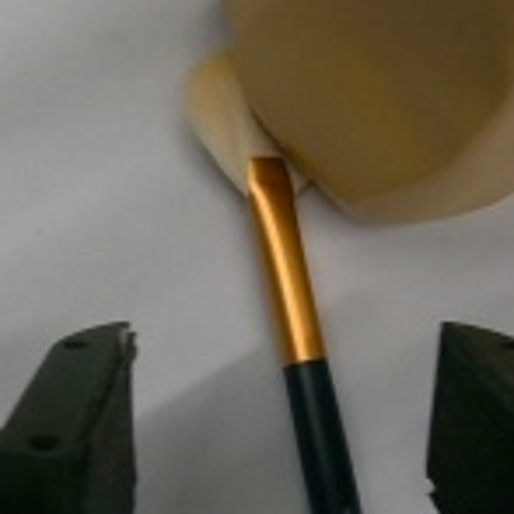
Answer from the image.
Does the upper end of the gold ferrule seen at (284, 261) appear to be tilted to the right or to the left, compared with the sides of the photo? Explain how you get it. Ends: upper (263, 156); lower (304, 361)
Result: left
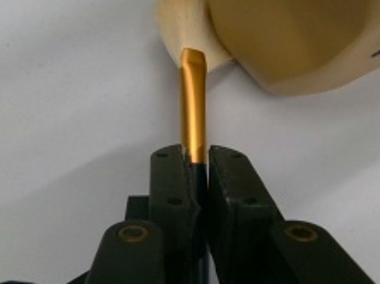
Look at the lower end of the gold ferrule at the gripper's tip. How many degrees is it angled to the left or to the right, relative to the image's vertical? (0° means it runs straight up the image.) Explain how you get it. Ends: lower (194, 163); upper (192, 48)
Result: 1 degree right
